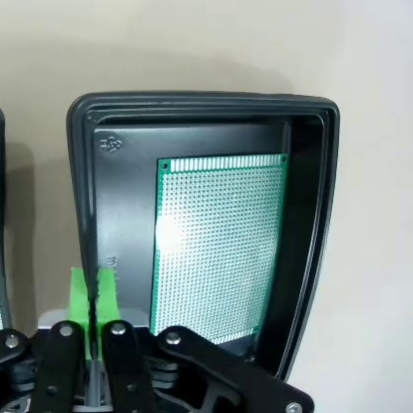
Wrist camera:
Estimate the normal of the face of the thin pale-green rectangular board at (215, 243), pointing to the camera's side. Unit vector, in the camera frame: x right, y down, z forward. x=0.38, y=0.30, z=-0.87
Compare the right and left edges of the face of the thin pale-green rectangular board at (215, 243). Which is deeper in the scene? right
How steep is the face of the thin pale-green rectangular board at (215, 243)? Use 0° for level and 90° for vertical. 7 deg
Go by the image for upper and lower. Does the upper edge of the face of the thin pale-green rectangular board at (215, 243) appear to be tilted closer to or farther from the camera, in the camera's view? closer
